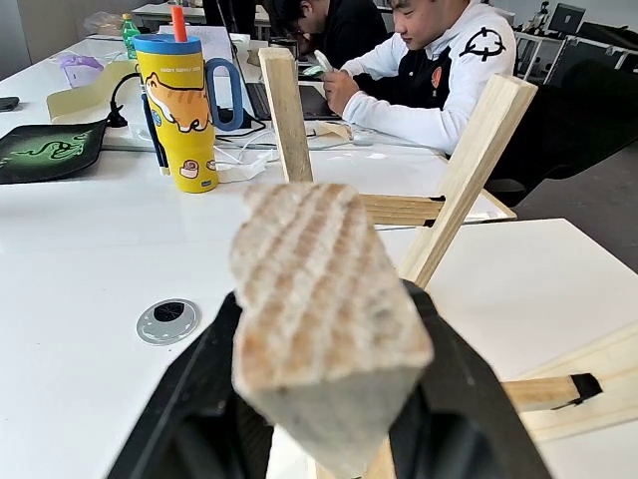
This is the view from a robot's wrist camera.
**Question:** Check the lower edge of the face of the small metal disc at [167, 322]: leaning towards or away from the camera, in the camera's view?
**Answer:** towards the camera

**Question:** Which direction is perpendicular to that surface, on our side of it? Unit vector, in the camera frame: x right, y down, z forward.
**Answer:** x=0.09, y=-0.78, z=-0.62

